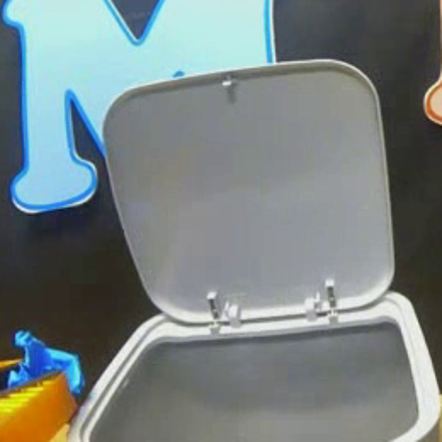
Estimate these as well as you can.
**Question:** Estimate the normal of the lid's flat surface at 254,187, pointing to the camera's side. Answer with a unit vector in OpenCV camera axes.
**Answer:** (-0.17, 0.37, -0.91)

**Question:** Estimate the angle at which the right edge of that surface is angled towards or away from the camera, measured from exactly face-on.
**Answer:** towards by 7°

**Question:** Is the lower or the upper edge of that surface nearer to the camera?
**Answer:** upper

